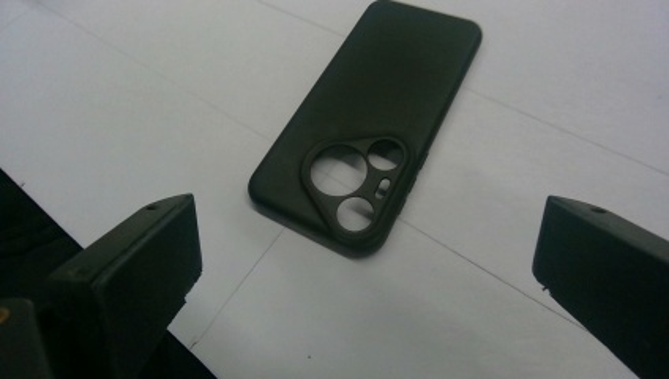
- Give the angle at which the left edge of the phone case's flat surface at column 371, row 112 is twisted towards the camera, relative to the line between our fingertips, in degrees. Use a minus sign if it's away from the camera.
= -6
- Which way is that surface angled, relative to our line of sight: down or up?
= Up.
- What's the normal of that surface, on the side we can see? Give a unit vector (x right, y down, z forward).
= x=-0.09, y=-0.43, z=-0.90
